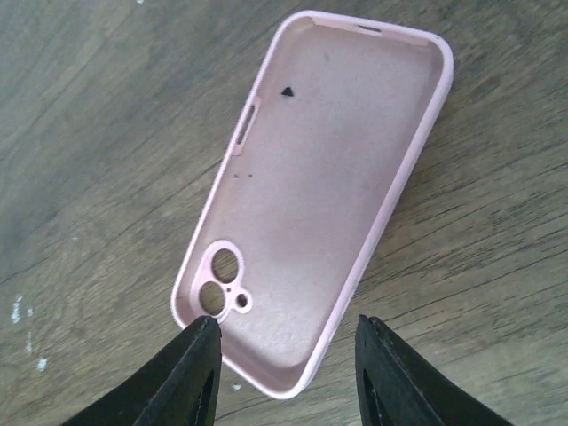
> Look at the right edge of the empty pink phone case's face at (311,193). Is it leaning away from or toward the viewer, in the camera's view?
Toward the viewer
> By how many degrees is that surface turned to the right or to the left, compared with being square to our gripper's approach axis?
To the left by 29°
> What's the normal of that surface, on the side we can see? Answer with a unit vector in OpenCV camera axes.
[-0.45, -0.06, -0.89]
